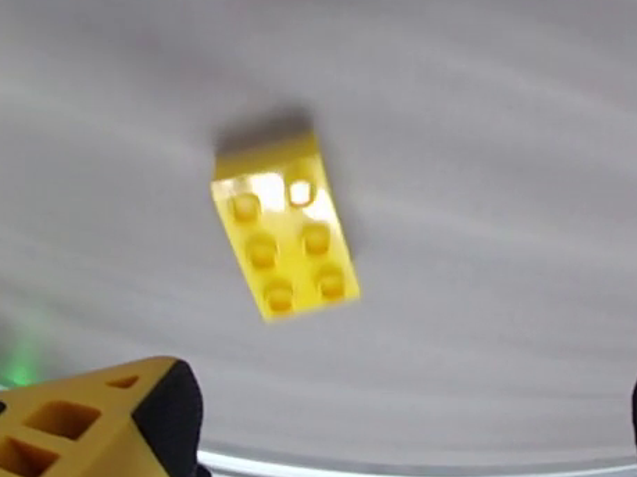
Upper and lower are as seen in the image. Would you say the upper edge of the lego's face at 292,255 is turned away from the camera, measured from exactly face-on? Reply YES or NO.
NO
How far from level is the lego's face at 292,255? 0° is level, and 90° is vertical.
4 degrees
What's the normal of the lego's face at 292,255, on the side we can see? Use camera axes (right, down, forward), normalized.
[0.17, 0.47, -0.86]
